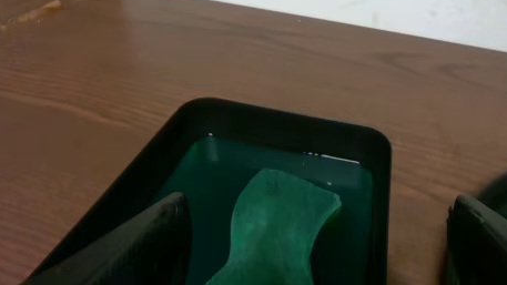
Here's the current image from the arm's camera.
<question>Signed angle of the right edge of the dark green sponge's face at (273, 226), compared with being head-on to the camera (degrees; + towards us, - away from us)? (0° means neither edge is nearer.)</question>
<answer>4</answer>
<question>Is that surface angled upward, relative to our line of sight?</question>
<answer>Yes</answer>
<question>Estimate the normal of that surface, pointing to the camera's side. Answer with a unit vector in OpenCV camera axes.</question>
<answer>x=-0.10, y=-0.67, z=-0.74</answer>
